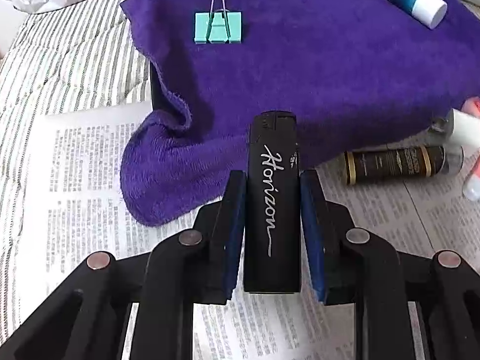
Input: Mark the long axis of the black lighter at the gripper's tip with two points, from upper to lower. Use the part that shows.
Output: 273,111 and 272,293
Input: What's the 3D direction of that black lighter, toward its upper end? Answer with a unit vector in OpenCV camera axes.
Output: x=0.05, y=-0.94, z=0.33
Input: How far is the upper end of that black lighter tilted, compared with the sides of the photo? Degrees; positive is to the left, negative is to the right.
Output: 0
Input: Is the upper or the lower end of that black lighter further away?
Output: The upper end.
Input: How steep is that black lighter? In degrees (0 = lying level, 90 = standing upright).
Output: 5°.
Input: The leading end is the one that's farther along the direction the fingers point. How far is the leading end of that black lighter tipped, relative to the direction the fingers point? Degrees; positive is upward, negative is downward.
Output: 41
